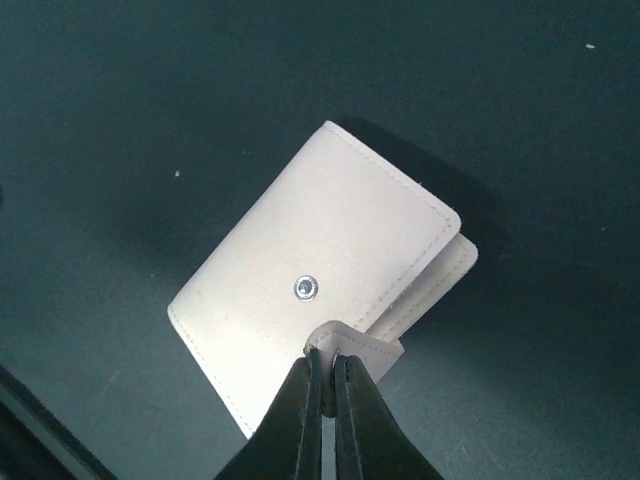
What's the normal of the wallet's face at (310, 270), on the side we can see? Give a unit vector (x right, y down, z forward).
[-0.40, -0.21, -0.89]

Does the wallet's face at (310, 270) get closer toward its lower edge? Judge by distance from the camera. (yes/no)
yes

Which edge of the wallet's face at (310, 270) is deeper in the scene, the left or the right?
left

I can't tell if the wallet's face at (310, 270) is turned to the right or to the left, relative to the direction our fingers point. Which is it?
left

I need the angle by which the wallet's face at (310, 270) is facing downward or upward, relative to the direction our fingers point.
39 degrees up

